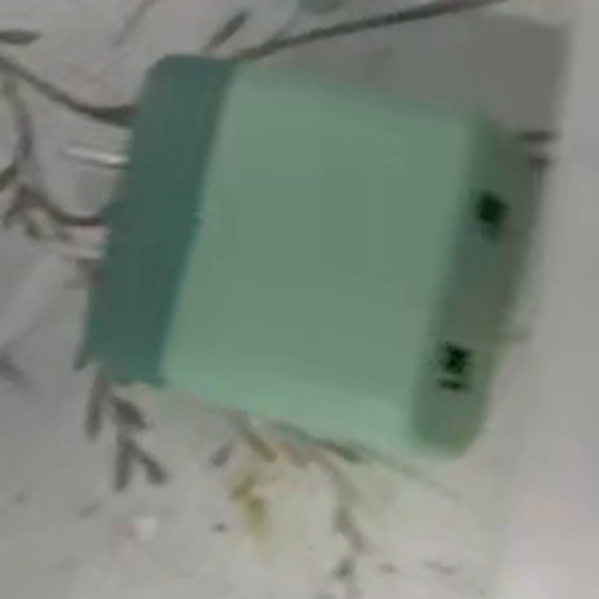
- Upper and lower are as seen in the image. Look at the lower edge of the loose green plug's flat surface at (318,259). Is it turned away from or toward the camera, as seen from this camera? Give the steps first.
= Normal (right, down, forward): x=-0.32, y=-0.14, z=-0.94
Result: Toward the camera
